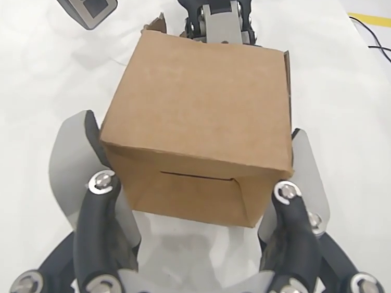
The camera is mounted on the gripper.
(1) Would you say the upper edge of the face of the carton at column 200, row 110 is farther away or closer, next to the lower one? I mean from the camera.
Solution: farther away
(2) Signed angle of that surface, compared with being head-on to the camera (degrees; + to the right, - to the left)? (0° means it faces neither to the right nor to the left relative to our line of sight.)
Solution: 8
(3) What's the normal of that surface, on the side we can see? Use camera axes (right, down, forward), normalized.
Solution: [0.09, -0.48, -0.87]
